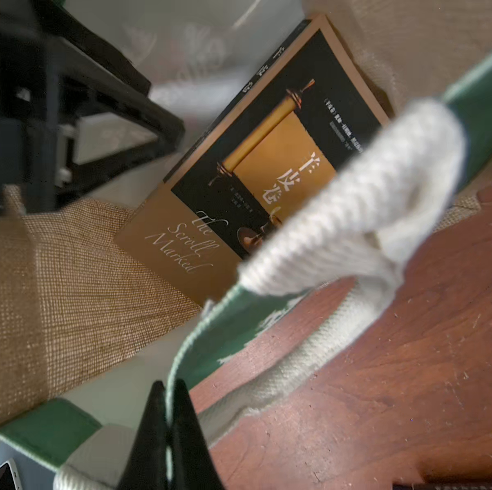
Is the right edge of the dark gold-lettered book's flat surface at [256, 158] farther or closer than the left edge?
farther
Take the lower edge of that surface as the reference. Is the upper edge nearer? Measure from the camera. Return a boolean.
true
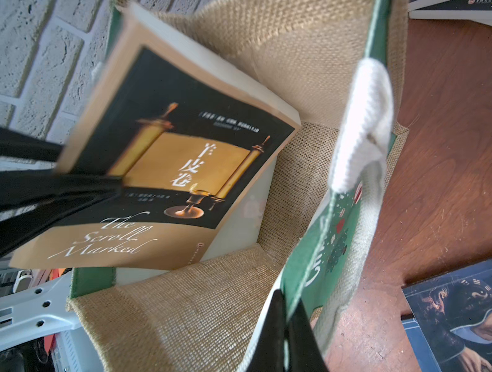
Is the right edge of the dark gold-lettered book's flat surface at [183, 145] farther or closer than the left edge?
farther
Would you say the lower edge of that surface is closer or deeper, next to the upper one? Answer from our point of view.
deeper
